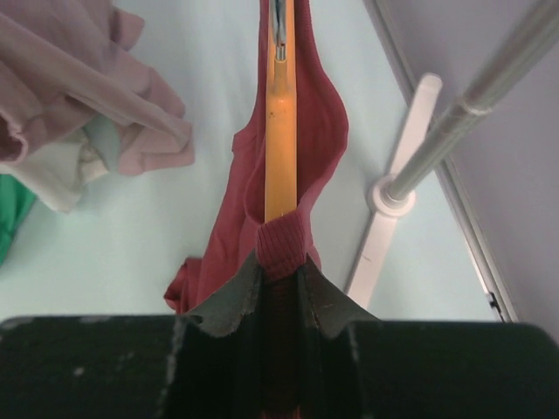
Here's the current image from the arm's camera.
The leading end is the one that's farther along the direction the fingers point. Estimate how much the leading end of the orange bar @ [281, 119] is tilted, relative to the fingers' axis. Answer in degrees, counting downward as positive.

-30

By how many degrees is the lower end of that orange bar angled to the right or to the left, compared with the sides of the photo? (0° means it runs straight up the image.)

1° to the left.

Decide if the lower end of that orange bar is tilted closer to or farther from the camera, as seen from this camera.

Closer to the camera.

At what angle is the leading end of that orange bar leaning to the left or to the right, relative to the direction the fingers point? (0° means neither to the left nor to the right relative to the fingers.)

1° to the right.

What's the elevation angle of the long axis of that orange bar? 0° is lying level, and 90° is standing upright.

3°.

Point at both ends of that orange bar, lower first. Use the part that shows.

[280, 221] and [283, 0]

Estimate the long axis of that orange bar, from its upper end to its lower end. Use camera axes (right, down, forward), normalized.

[-0.01, 0.99, -0.16]

